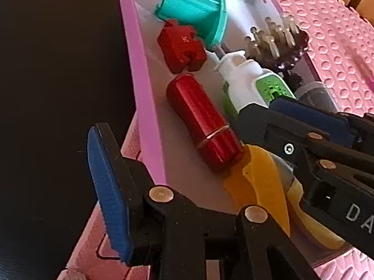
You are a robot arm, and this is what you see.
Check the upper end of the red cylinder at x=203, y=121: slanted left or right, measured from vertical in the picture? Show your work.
Ends: upper x=174, y=78; lower x=231, y=165
Result: left
